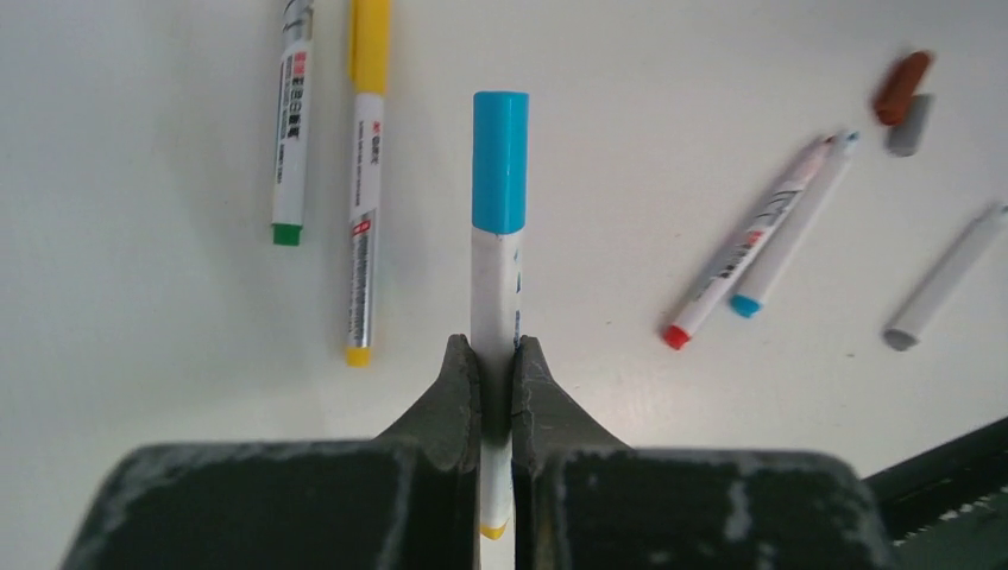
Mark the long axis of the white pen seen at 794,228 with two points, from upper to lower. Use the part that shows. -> 858,133 and 738,313
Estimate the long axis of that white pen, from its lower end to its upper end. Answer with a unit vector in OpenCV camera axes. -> (0.60, -0.79, 0.12)
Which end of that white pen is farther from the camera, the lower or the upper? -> The upper end
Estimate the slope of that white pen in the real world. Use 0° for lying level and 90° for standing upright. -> 1 degree
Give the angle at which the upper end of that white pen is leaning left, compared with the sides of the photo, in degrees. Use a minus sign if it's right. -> -34
